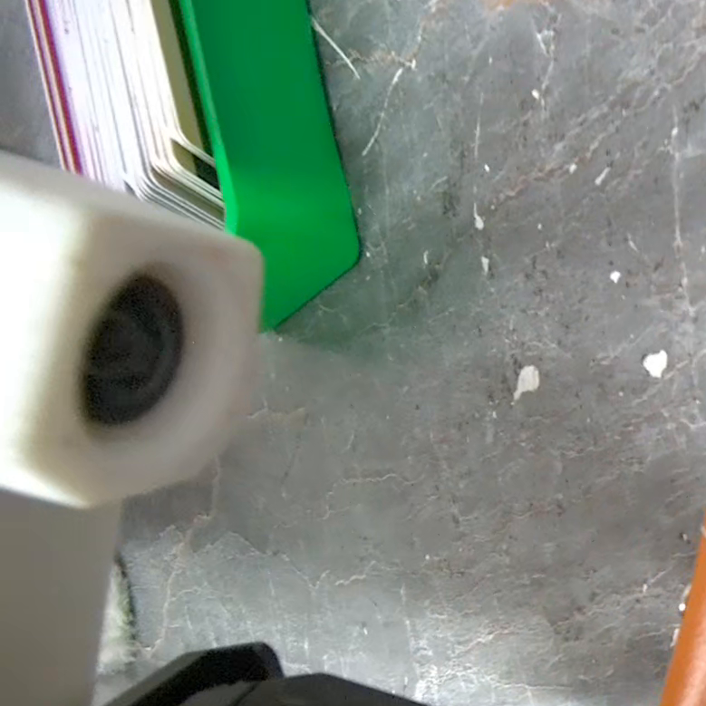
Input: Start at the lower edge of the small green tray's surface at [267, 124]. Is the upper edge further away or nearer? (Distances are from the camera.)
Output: further away
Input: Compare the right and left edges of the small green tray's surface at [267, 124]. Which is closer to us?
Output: the left edge
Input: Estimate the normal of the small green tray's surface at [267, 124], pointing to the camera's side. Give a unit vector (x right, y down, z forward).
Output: (0.63, -0.36, -0.68)
